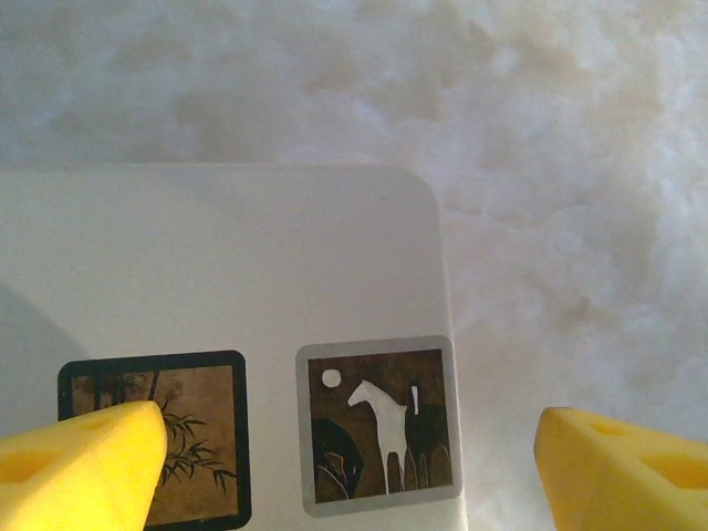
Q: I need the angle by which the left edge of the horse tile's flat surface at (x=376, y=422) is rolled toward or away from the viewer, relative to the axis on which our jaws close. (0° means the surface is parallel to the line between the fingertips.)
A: 11 deg toward
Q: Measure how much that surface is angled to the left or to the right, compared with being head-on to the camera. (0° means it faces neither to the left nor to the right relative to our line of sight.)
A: 15 deg right
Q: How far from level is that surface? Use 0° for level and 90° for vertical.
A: 0 deg
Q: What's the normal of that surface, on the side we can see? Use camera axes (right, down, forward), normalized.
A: [0.20, -0.12, -0.97]
